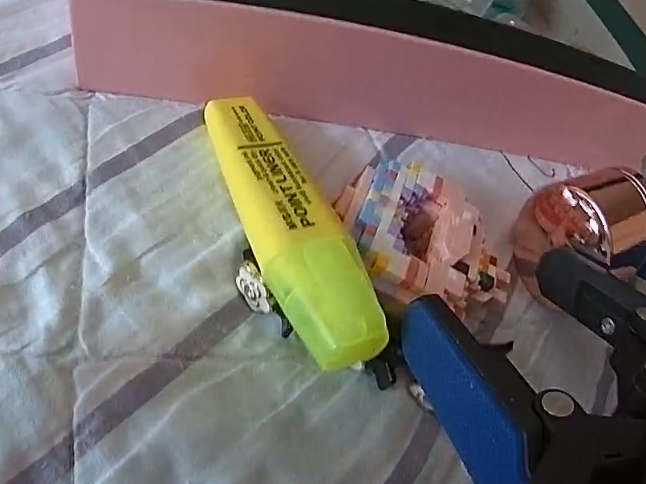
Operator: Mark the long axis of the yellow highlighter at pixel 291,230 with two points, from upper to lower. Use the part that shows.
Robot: 223,94 and 355,366
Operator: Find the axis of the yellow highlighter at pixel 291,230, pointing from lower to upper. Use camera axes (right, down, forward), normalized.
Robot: (-0.41, -0.78, 0.48)
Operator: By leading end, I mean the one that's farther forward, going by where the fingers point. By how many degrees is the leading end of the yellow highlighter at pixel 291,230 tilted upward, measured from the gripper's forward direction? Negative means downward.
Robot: 29
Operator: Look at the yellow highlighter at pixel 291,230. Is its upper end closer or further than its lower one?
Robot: further
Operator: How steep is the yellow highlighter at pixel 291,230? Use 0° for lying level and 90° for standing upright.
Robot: 8°
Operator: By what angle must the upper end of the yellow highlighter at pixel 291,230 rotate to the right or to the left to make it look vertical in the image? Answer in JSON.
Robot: {"turn": "right", "degrees": 26}
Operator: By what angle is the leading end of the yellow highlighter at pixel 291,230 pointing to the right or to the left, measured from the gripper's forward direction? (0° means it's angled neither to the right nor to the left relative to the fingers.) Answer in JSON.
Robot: {"direction": "left", "degrees": 16}
